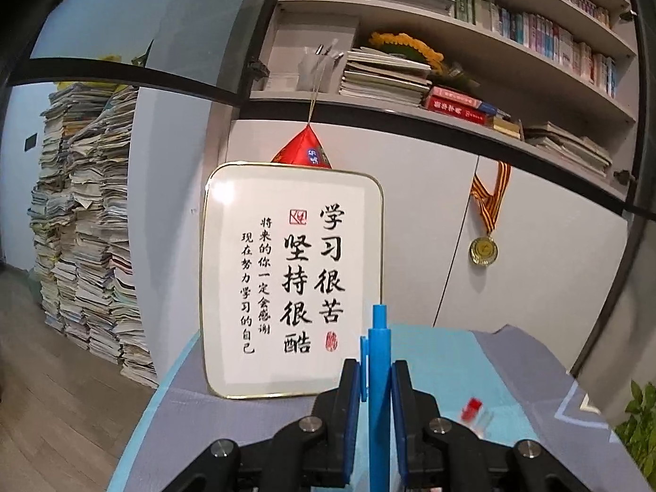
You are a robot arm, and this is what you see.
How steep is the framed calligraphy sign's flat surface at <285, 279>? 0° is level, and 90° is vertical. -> 64°
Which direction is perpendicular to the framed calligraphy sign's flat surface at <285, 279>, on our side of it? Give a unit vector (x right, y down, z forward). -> x=0.24, y=-0.13, z=-0.96
